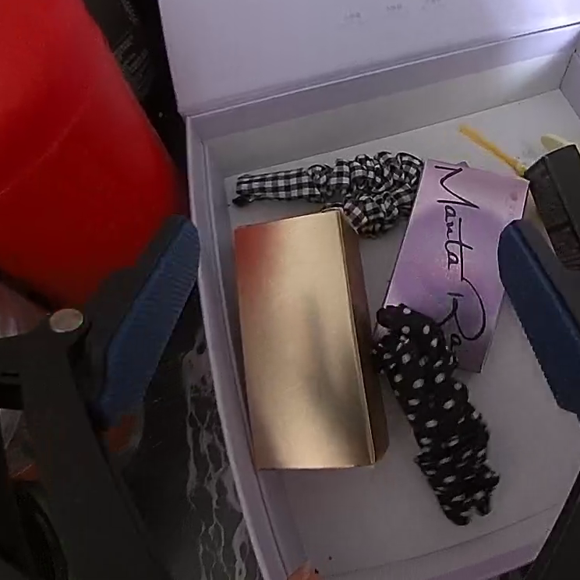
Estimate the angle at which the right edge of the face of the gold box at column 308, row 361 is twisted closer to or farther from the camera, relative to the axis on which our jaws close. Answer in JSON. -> {"direction": "closer", "degrees": 13}
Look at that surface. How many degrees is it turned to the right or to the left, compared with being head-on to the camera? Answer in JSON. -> {"direction": "left", "degrees": 16}
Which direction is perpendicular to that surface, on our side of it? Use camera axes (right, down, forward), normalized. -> x=-0.31, y=-0.13, z=-0.94
